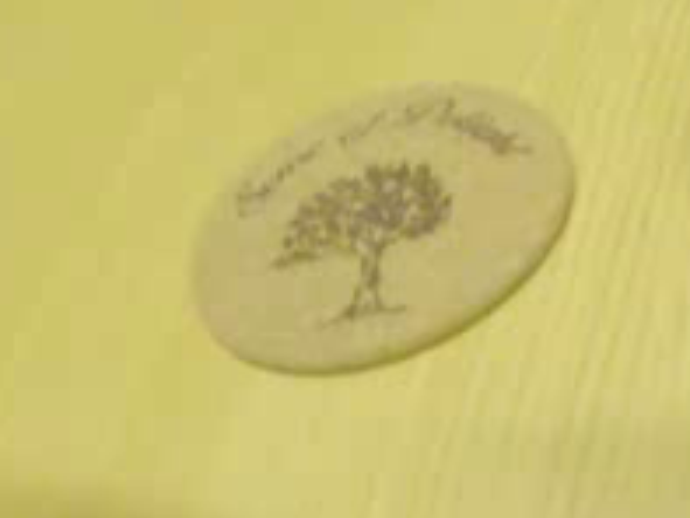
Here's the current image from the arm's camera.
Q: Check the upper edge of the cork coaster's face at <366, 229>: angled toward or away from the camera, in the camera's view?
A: Away.
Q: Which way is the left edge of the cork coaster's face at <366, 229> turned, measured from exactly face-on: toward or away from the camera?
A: Away.
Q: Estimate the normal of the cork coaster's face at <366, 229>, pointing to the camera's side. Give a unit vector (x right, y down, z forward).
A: [-0.36, -0.64, -0.68]
